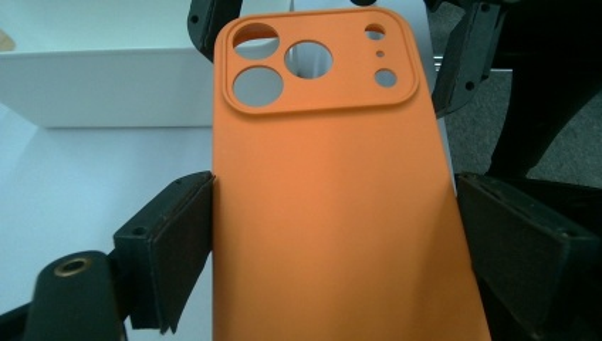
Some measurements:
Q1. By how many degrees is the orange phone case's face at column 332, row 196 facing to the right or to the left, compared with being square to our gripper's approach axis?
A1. 1 deg right.

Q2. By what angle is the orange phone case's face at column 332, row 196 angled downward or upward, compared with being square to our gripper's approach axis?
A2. 36 deg up.

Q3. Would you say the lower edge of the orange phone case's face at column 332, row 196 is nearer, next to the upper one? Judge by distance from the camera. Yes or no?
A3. Yes.

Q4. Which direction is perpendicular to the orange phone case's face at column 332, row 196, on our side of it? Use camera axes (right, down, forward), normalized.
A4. [0.01, -0.32, -0.95]

